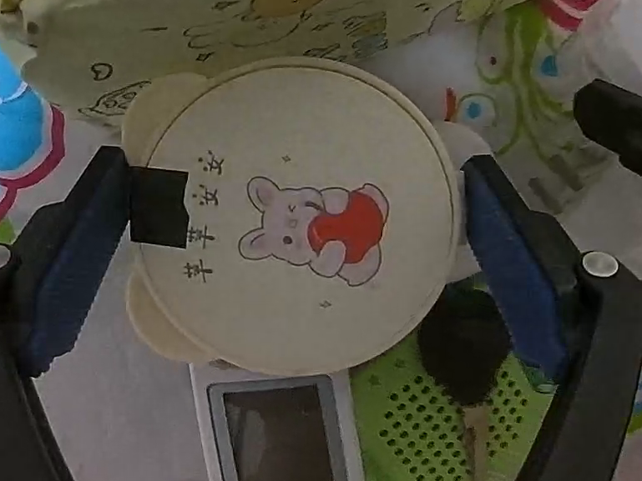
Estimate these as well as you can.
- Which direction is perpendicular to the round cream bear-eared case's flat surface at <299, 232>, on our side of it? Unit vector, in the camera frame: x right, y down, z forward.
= [0.06, 0.11, -0.99]
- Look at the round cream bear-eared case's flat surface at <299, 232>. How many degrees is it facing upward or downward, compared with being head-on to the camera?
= Downward by 5 degrees
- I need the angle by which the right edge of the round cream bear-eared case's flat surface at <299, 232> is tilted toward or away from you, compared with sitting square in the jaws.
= Toward me by 1 degree
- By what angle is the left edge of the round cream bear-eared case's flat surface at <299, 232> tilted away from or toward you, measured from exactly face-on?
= Toward me by 1 degree
